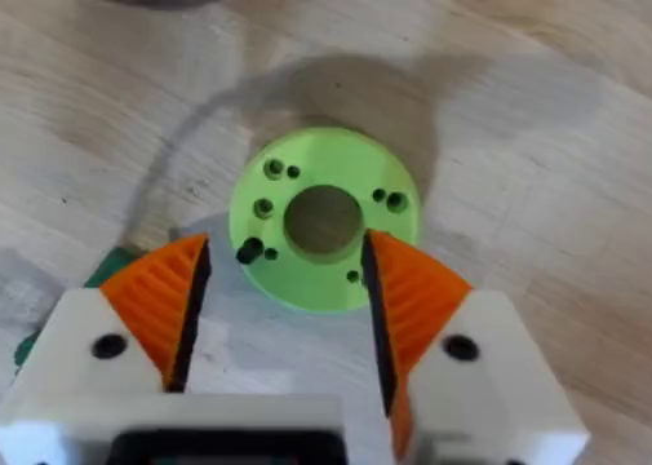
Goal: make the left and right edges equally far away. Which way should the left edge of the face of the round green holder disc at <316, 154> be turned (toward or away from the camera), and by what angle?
turn it away from the camera by 2 degrees
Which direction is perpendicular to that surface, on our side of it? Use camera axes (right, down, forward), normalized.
[0.05, 0.22, -0.97]
